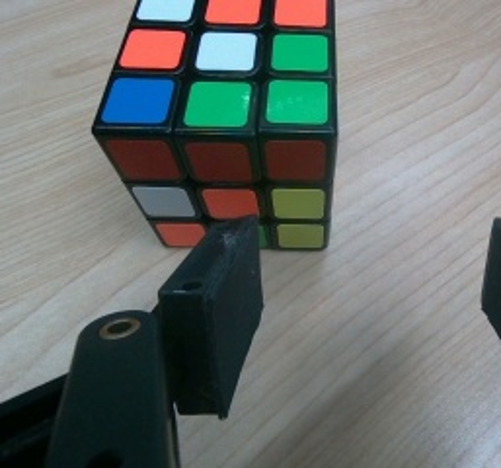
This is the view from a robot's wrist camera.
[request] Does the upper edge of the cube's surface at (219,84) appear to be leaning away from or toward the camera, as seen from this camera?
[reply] Away from the camera.
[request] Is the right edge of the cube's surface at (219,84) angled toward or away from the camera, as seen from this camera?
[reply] Toward the camera.
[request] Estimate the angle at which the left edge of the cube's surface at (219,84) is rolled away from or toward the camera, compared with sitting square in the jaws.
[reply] Toward the camera by 3°.
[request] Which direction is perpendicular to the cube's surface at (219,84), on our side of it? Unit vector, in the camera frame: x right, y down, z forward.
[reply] x=-0.11, y=-0.48, z=-0.87
